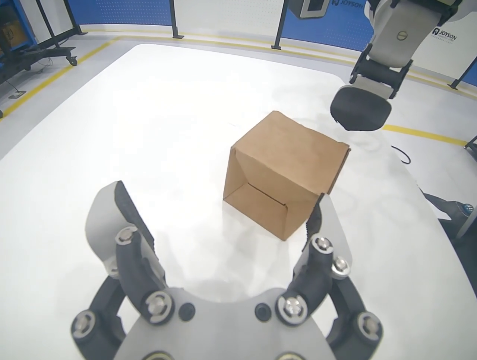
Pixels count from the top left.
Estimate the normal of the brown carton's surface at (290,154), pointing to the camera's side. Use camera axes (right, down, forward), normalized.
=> x=0.10, y=-0.62, z=-0.78
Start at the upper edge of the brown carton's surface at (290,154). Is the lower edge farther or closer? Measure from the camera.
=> closer
